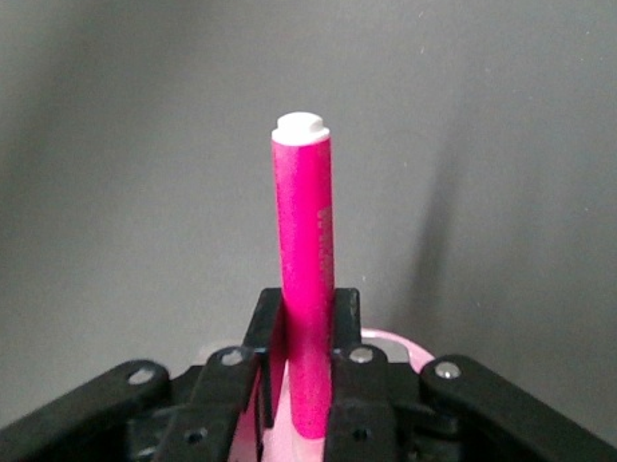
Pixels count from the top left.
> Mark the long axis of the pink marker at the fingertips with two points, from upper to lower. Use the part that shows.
(300, 112) and (313, 438)
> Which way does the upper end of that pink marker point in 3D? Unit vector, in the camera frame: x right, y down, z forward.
x=-0.04, y=-0.91, z=-0.42
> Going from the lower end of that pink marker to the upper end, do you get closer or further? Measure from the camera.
closer
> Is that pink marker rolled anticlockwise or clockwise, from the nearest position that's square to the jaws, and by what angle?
0°
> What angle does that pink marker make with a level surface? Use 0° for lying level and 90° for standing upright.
35°
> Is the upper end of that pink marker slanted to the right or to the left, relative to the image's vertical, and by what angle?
2° left
